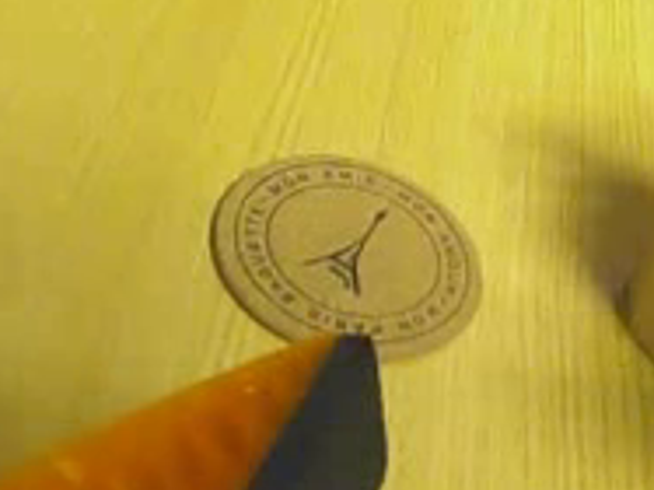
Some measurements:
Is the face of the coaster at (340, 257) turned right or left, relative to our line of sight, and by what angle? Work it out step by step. Normal (right, down, forward): [0.25, -0.53, -0.81]
Result: Right by 18 deg
